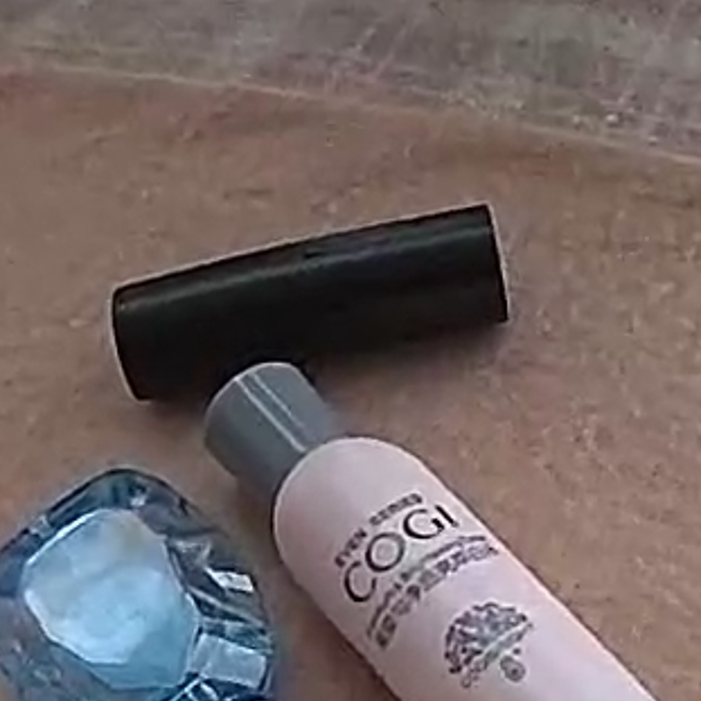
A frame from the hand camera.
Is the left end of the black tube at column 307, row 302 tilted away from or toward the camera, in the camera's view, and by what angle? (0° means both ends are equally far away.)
6° away from the camera
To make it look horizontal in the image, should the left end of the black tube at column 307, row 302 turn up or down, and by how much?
Turn it 12° up
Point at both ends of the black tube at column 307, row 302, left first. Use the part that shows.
column 114, row 348 and column 502, row 264
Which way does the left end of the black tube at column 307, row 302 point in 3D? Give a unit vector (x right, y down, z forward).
(-0.98, 0.19, 0.08)
